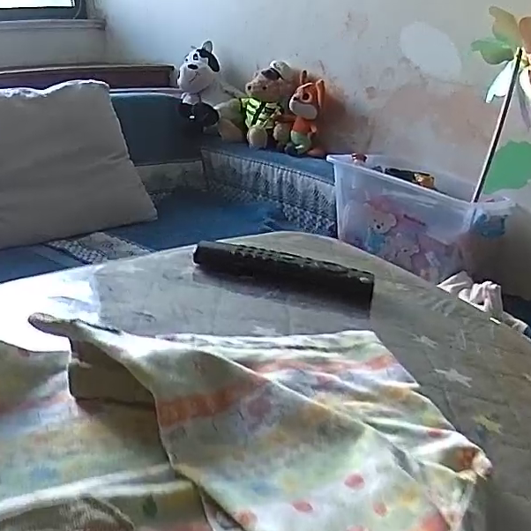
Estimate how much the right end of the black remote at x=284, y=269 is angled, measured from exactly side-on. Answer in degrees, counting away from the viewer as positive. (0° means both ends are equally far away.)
-7
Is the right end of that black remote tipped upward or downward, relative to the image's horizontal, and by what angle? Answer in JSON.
{"direction": "down", "degrees": 12}
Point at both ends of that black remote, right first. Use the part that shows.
x=373, y=290 and x=194, y=252
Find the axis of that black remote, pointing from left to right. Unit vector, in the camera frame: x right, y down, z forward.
x=0.98, y=0.15, z=-0.14
